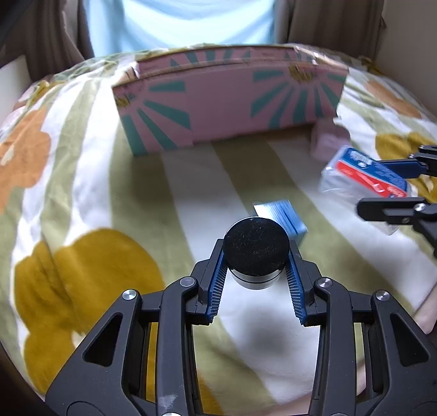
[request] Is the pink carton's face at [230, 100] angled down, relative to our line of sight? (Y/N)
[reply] Y
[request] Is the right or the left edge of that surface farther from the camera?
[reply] Right
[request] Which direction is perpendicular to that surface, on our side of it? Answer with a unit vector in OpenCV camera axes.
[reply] (0.24, 0.77, -0.59)
